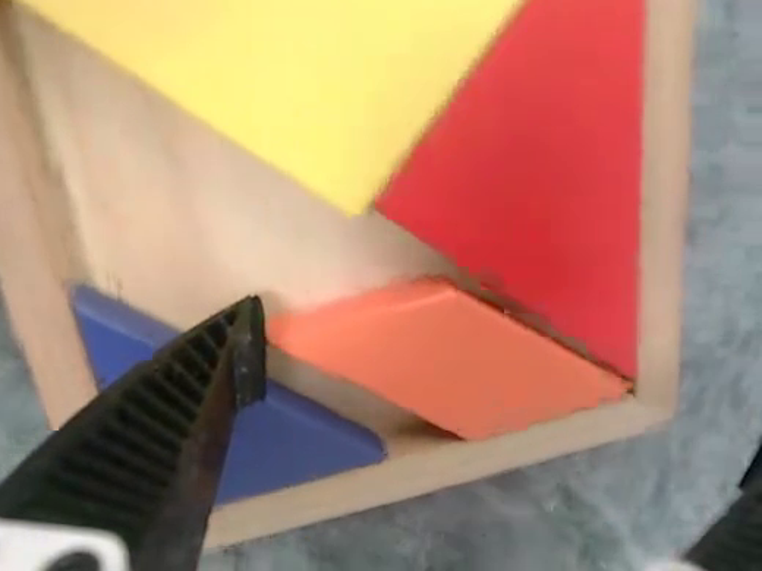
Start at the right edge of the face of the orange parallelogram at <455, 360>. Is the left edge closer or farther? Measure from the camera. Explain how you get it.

Normal (right, down, forward): [0.26, 0.44, -0.86]
Result: closer

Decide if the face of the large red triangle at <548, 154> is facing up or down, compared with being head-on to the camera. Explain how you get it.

Normal (right, down, forward): [0.28, 0.40, -0.87]
Result: down

